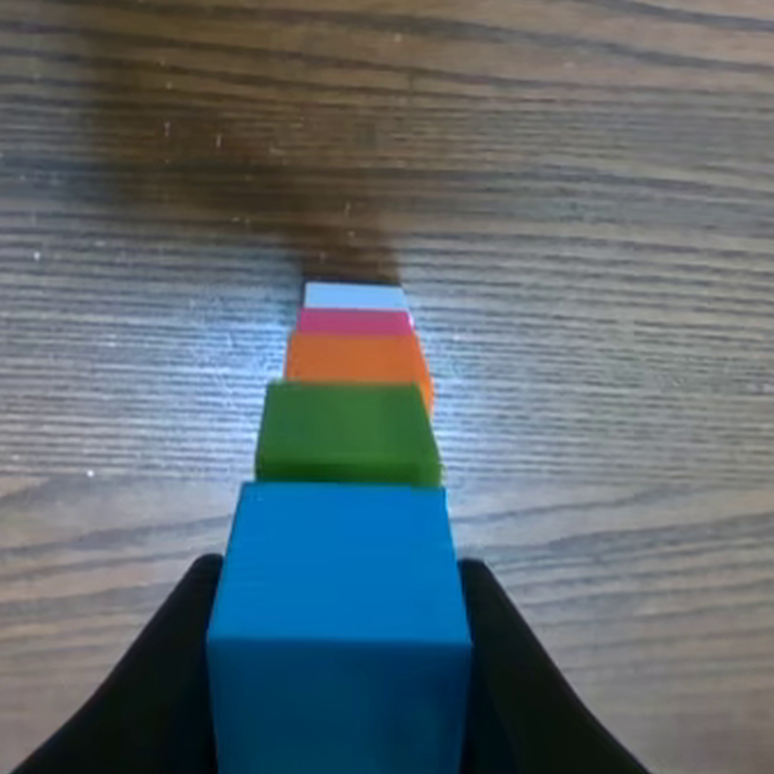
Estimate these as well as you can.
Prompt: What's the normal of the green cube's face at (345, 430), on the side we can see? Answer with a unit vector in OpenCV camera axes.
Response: (0.01, -0.87, -0.49)

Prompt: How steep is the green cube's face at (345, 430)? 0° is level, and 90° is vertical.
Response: 83°

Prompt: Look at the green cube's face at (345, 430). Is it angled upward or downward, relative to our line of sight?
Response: Upward

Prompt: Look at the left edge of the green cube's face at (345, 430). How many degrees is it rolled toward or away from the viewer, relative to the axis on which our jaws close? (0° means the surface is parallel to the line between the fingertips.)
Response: Away from the viewer by 2°

